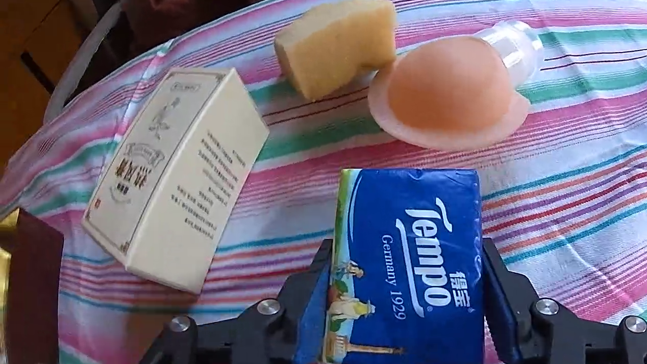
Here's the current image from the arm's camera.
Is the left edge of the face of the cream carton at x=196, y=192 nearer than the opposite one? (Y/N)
Y
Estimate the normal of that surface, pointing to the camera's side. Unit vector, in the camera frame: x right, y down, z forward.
[0.89, 0.21, -0.40]
